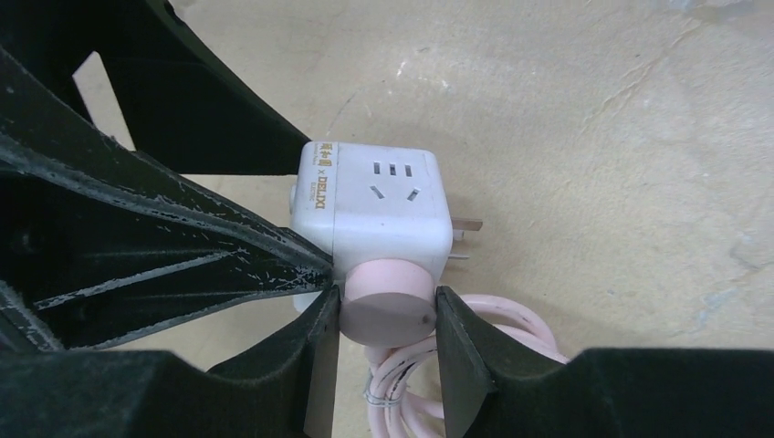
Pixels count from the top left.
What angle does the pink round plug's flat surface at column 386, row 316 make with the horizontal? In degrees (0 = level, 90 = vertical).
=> 45 deg
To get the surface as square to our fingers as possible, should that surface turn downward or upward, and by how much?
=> Turn it down by 13 deg
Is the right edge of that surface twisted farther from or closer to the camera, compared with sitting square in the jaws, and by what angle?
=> Farther by 1 deg
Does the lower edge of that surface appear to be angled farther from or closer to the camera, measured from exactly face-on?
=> Farther
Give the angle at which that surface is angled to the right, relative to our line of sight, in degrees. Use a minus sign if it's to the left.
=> 1
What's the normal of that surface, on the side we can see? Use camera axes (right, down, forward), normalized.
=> (0.01, 0.54, -0.84)
